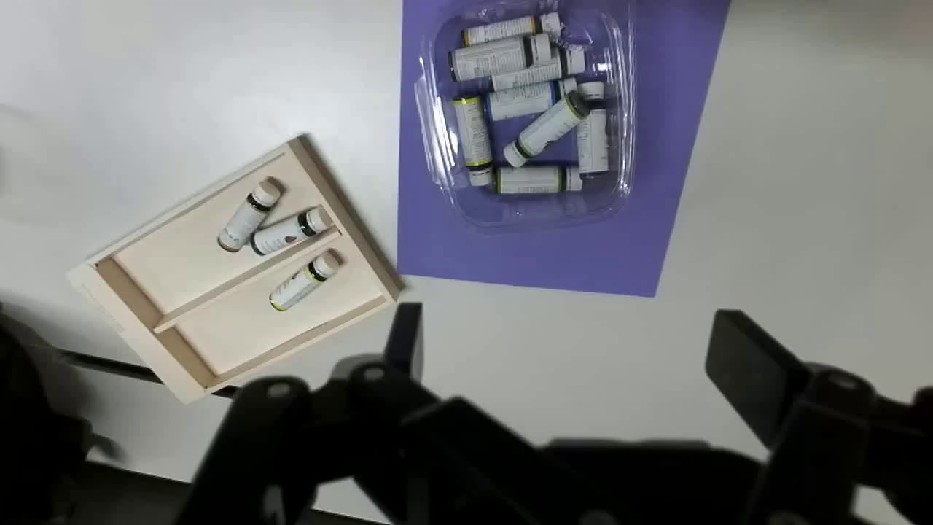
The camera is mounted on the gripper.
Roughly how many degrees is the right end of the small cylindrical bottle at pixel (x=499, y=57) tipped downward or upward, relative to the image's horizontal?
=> 13 degrees up
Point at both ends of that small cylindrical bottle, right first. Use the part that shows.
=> (x=550, y=45) and (x=450, y=68)
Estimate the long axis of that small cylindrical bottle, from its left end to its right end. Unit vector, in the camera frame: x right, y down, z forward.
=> (0.97, -0.23, 0.00)
